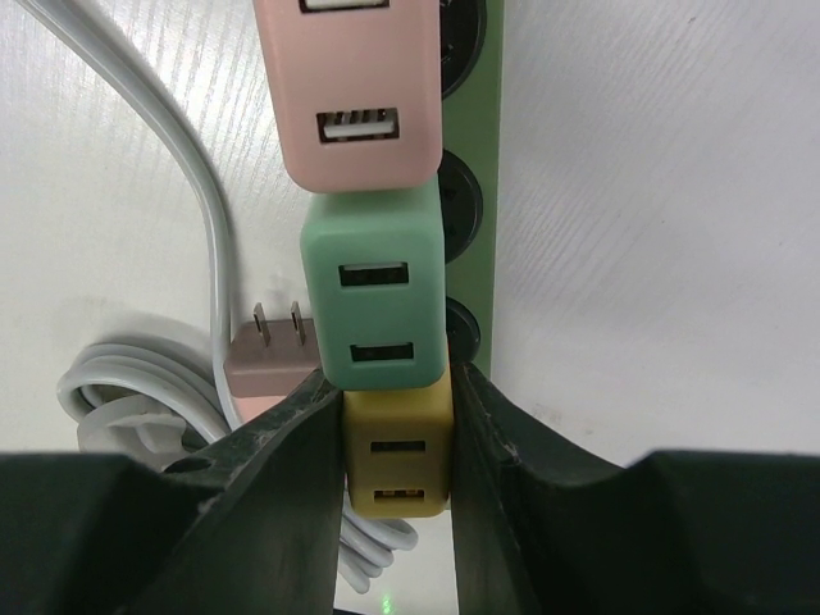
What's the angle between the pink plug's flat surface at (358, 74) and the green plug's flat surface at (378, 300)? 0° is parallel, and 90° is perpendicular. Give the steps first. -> Normal (right, down, forward): x=0.07, y=0.58, z=-0.81
Other normal: x=0.06, y=0.55, z=-0.83
Result: 2°
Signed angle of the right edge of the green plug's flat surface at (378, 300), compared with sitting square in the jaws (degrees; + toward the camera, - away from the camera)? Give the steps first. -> Normal (right, down, forward): x=0.06, y=0.55, z=-0.83
Line between the fingertips: x=1.00, y=0.01, z=0.01
Result: -3
